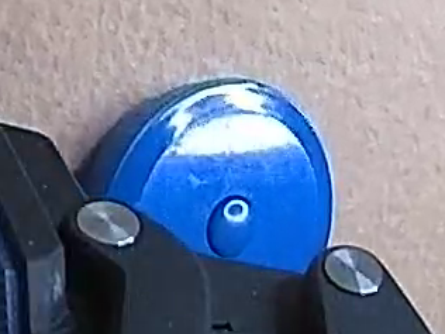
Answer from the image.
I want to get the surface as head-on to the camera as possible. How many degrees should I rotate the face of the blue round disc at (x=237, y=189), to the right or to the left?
Turn it 37° left
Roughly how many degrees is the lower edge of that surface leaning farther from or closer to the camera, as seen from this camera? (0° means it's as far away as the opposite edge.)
4° farther
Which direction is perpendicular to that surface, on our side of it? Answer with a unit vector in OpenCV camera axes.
(0.58, 0.03, -0.81)
